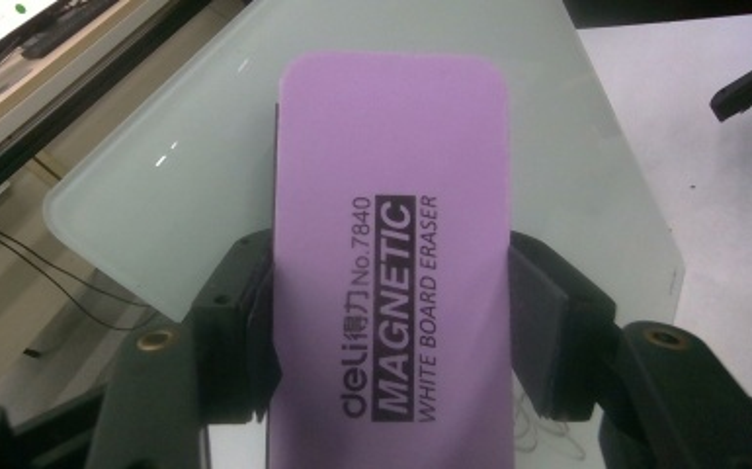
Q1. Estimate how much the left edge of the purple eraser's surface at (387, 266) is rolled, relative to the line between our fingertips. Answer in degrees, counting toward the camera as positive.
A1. 3

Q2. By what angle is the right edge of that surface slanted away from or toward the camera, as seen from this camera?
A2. away from the camera by 9°

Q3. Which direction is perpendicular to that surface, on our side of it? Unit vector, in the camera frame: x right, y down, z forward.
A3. (0.13, -0.08, -0.99)

